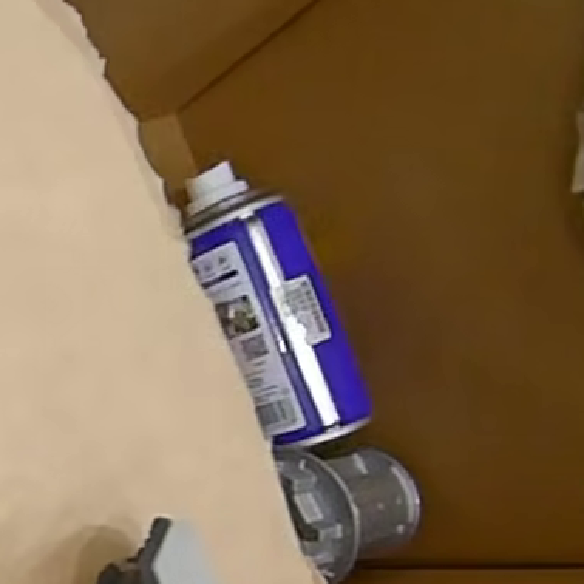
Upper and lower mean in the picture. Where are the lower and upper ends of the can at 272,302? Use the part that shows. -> 328,441 and 214,166
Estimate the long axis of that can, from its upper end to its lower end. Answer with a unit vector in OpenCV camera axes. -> (0.38, 0.92, -0.10)
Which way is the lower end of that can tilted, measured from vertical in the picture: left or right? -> Right
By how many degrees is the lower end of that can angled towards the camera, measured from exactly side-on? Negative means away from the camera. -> 6
